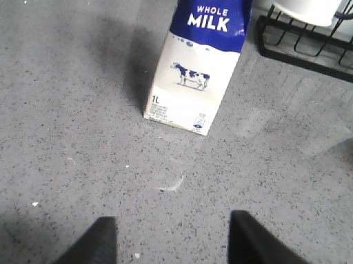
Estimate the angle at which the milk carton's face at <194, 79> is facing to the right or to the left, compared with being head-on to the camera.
5 deg left
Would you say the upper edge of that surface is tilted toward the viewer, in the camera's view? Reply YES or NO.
YES
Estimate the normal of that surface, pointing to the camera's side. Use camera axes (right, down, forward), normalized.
(-0.12, 0.70, -0.70)
